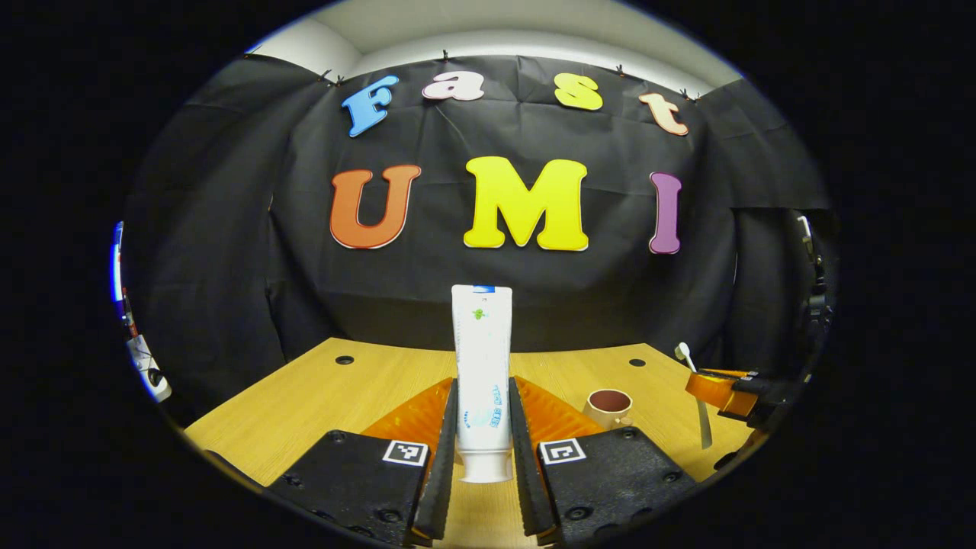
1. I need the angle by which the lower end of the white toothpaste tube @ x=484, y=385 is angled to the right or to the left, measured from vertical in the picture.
1° right.
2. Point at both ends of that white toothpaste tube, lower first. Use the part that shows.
x=485, y=483 and x=482, y=284
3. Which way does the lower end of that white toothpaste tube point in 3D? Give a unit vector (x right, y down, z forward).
(0.02, 0.93, -0.38)
